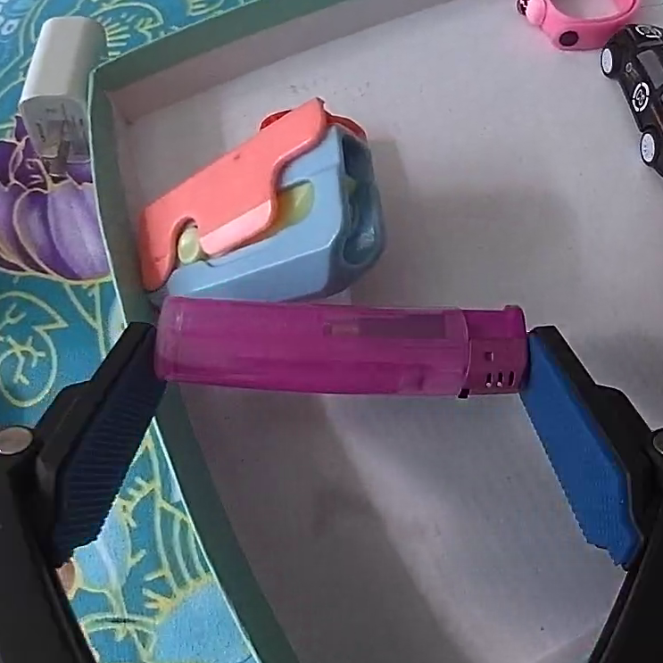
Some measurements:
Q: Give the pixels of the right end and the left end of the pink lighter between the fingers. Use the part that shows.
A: column 527, row 355 and column 156, row 335
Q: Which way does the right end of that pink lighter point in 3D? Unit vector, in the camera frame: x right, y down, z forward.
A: [1.00, 0.06, 0.00]
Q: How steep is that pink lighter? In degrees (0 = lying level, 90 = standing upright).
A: 6 degrees.
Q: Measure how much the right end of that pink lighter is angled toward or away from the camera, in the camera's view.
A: Away from the camera by 1 degree.
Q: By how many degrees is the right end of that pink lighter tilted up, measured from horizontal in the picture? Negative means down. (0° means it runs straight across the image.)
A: -3
